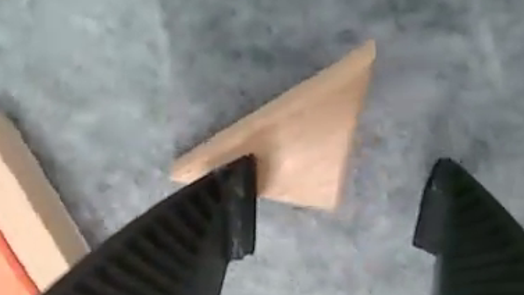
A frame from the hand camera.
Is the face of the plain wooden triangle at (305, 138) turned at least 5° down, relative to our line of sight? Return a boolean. true
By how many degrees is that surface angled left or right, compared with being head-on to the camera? 4° left
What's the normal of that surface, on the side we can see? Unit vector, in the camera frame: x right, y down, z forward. x=-0.13, y=0.49, z=-0.86
